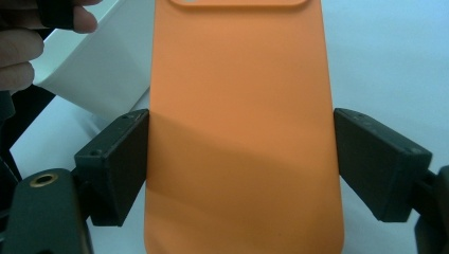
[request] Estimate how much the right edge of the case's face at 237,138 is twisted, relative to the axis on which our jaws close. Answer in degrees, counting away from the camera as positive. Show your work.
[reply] Normal (right, down, forward): x=0.00, y=-0.12, z=-0.99
Line between the fingertips: x=1.00, y=0.01, z=0.01
Result: 0
